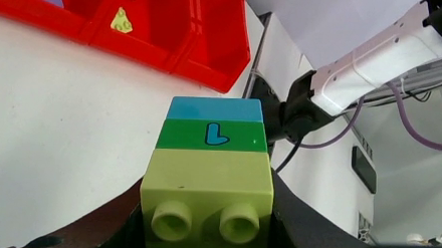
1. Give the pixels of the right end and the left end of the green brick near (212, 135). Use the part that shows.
(267, 138) and (156, 133)
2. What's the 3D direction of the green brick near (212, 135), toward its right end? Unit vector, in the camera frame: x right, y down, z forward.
[1.00, 0.04, -0.07]
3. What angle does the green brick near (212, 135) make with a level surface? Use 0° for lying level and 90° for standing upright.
52 degrees
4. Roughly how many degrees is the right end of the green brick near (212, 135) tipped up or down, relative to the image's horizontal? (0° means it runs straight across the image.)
2 degrees down
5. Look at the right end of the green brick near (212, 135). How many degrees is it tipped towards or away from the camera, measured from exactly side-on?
5 degrees towards
